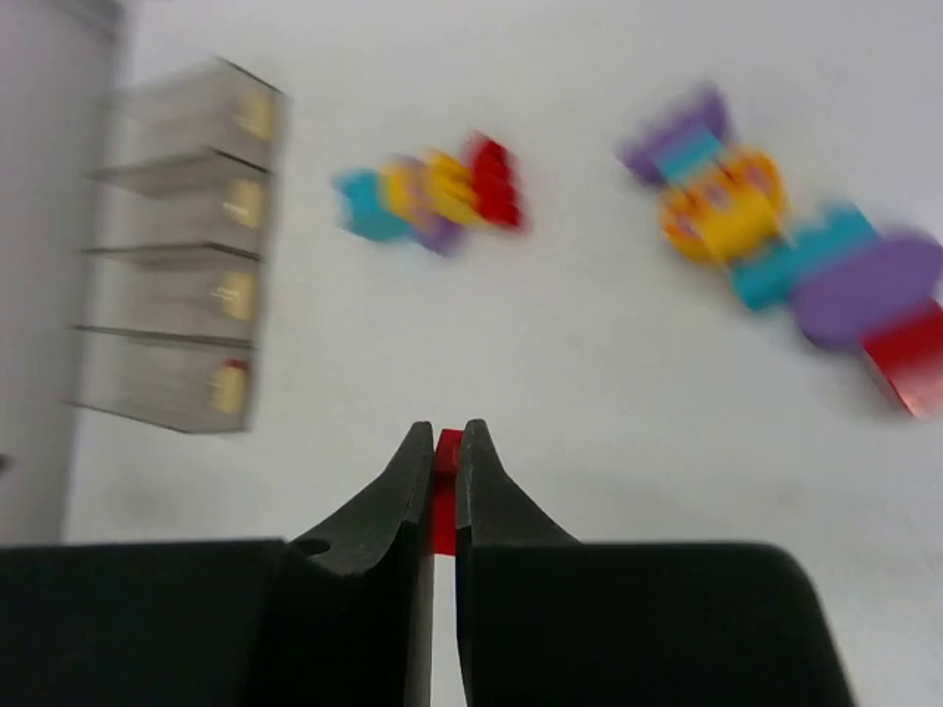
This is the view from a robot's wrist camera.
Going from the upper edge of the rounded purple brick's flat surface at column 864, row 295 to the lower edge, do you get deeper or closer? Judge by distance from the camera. closer
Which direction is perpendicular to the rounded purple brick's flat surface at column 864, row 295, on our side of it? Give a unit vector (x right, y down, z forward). (-0.56, -0.14, -0.82)
